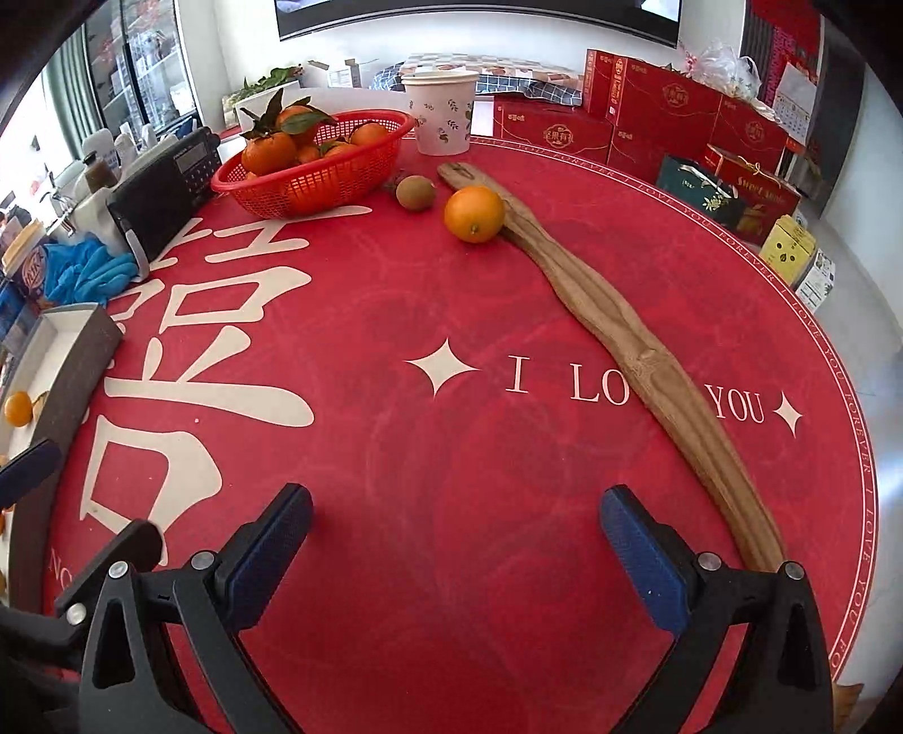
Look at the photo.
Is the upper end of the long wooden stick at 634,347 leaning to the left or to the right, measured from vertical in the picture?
left
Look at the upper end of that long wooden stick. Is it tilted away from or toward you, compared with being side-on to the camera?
away
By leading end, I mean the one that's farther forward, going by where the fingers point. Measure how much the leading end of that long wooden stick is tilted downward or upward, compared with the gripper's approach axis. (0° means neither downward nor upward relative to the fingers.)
up by 42°
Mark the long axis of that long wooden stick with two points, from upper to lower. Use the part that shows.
446,158 and 767,575
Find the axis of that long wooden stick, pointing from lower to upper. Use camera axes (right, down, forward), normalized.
[-0.37, -0.75, 0.55]
